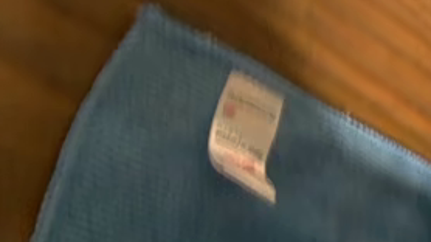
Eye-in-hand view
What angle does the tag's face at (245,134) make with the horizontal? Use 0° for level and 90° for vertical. 1°.
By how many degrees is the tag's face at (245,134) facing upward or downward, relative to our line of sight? Upward by 1°.
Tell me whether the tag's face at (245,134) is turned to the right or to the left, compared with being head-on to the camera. To the right.
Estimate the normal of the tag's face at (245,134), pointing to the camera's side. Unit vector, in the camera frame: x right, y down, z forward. [0.49, -0.04, -0.87]
